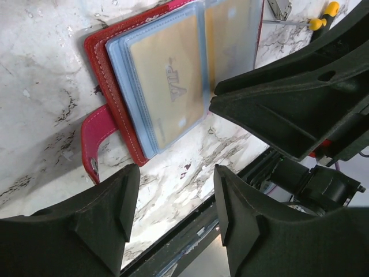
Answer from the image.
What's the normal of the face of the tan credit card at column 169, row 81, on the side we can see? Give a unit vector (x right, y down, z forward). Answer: [0.69, 0.43, -0.57]
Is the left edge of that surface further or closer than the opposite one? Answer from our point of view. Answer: Closer.
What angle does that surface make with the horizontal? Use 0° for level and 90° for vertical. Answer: 1 degree.
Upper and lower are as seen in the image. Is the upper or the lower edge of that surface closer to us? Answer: Upper.
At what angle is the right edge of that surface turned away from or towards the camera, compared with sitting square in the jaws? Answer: 44 degrees away.
